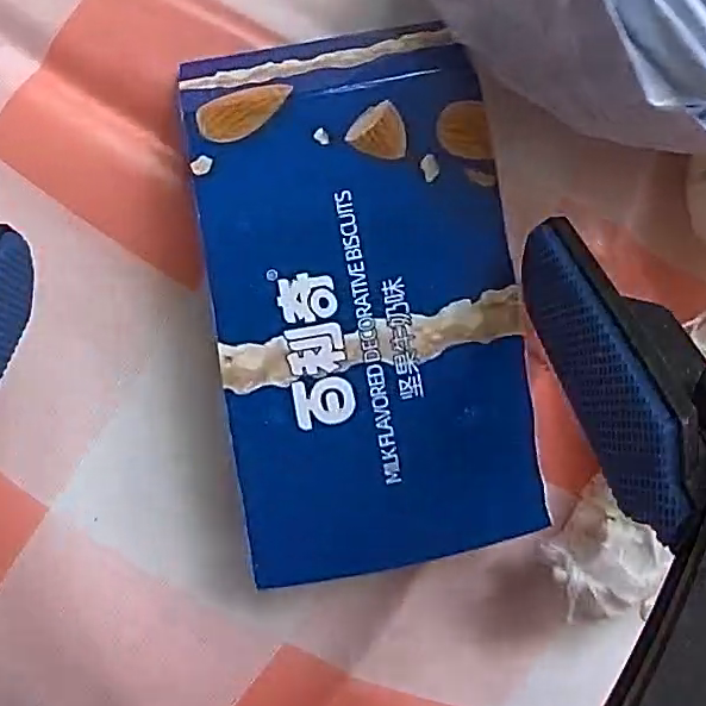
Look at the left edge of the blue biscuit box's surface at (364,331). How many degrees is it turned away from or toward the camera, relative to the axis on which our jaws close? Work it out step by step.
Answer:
Normal (right, down, forward): (0.07, 0.09, -0.99)
Line between the fingertips: (0.99, -0.02, 0.11)
Result: away from the camera by 3°
